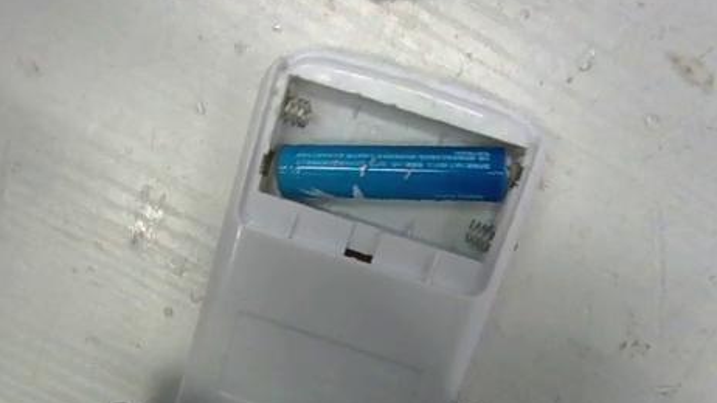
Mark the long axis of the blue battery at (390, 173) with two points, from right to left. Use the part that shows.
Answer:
(510, 179) and (275, 168)
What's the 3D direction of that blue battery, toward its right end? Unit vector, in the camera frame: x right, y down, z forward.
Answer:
x=1.00, y=0.06, z=-0.04
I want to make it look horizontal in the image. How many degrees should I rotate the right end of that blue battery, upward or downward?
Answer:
turn it 3 deg up
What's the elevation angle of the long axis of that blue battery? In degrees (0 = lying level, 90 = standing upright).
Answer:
0 deg
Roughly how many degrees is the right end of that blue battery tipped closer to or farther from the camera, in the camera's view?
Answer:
0 deg
